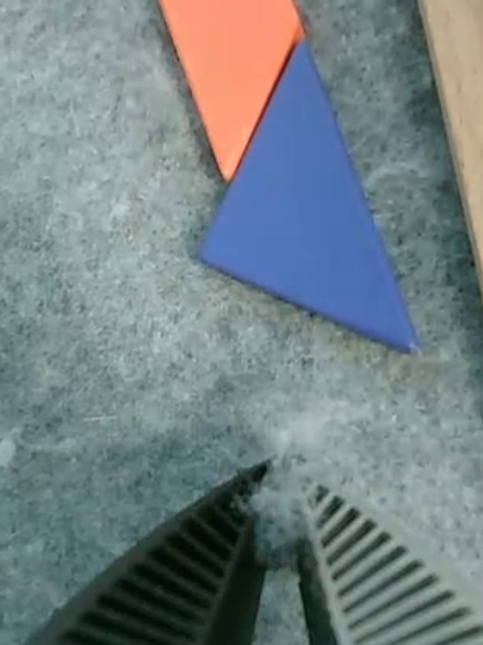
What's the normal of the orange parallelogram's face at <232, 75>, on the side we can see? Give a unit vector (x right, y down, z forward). (-0.32, -0.13, -0.94)
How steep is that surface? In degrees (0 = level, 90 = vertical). 4 degrees
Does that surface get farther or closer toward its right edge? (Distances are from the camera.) Closer
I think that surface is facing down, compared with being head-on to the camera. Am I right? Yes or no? No
